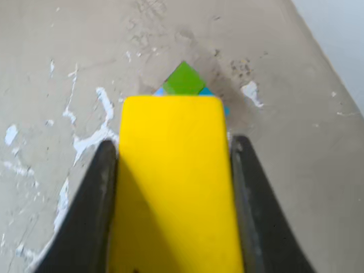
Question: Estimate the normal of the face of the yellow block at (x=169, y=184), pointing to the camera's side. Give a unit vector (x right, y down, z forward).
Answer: x=0.02, y=-0.32, z=-0.95

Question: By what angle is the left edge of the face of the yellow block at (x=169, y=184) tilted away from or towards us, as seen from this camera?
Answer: 0 deg.

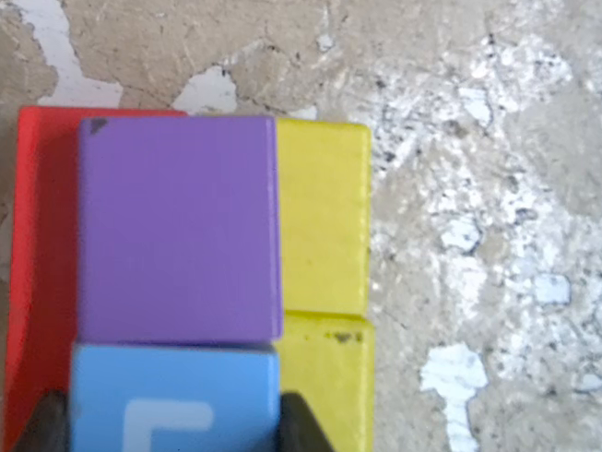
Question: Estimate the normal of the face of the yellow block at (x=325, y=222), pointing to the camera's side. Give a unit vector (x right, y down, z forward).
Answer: x=0.24, y=0.09, z=-0.97

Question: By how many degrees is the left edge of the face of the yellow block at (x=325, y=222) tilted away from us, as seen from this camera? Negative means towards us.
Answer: -16

